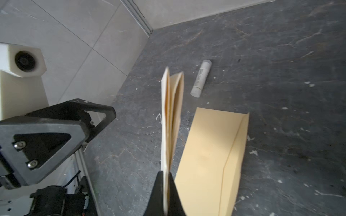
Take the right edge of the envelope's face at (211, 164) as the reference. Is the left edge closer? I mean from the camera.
nope
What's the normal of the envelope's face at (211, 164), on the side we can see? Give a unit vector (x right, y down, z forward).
x=-0.53, y=-0.41, z=-0.74
